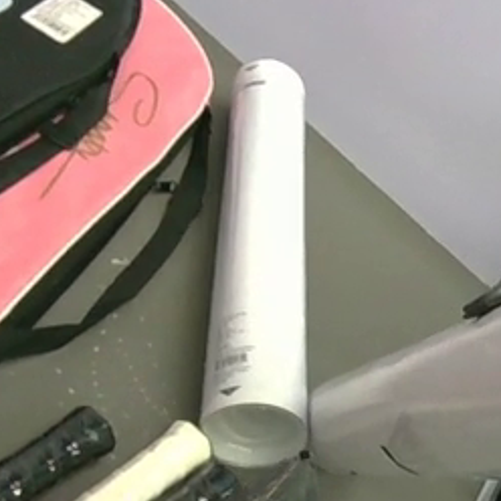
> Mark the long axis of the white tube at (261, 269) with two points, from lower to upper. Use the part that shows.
(256, 467) and (267, 60)
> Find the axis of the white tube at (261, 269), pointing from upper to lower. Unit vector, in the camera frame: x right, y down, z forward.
(-0.04, 0.66, -0.75)
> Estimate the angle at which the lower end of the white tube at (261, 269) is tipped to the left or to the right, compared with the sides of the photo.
to the left by 2°
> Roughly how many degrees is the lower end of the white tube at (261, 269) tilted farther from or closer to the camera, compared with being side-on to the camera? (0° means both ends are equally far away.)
closer to the camera by 51°
